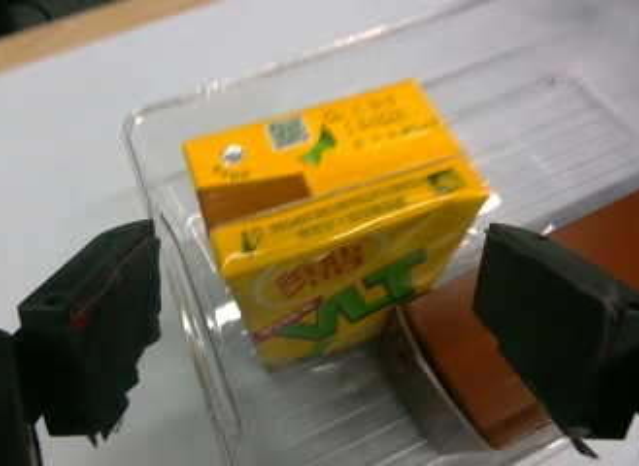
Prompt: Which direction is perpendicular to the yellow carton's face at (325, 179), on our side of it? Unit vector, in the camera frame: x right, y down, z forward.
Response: x=0.03, y=-0.48, z=-0.88

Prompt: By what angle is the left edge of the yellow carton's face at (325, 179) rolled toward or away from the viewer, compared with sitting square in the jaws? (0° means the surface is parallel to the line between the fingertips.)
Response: away from the viewer by 3 degrees

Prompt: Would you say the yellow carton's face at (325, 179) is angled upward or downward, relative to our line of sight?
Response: upward

